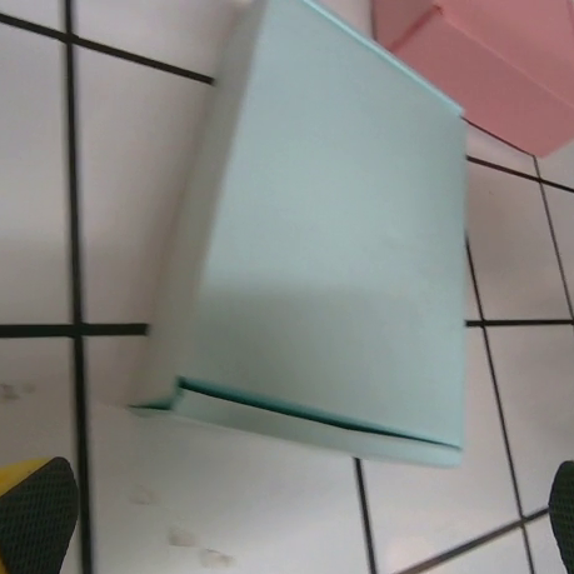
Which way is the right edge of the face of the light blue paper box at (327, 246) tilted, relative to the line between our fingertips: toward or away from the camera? away
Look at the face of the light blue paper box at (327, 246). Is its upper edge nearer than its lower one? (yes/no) no
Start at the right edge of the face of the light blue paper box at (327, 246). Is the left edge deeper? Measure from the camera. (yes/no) no
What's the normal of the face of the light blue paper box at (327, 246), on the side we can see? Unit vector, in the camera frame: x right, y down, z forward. x=0.53, y=-0.25, z=-0.81
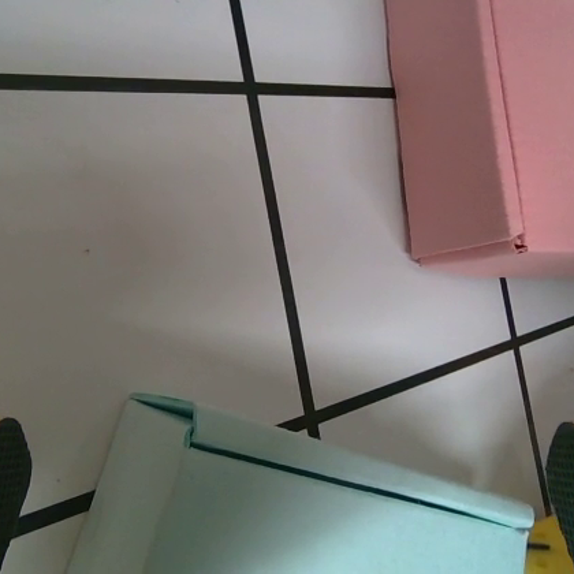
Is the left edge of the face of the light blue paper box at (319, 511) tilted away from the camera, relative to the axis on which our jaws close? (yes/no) no
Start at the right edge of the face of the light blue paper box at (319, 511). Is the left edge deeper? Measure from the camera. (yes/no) no
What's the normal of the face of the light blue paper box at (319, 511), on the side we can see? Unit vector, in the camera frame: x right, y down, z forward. x=0.52, y=-0.07, z=-0.85
